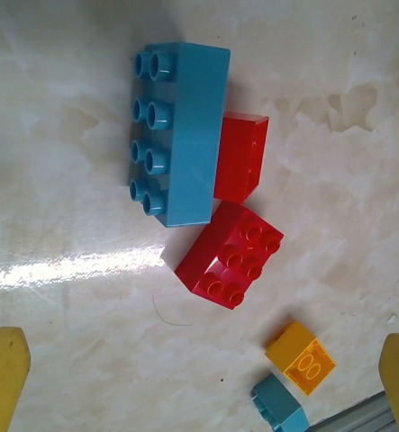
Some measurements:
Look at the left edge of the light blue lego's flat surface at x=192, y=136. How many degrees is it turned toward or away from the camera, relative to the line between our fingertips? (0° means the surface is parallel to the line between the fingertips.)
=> toward the camera by 27 degrees
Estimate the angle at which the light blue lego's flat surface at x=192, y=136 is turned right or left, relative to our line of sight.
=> right by 25 degrees
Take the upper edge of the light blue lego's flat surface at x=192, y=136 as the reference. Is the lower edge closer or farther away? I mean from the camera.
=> farther away
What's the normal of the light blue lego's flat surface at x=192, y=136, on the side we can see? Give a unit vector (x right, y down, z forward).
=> [0.44, 0.36, -0.82]
